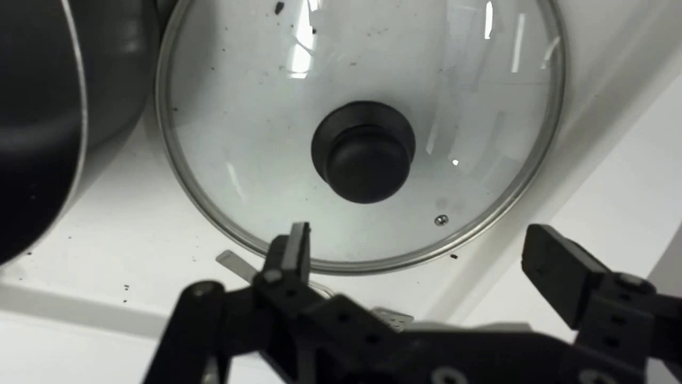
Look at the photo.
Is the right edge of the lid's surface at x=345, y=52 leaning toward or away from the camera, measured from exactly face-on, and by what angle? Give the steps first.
Normal (right, down, forward): x=0.01, y=0.54, z=-0.84
Result: Away from the camera by 1°.

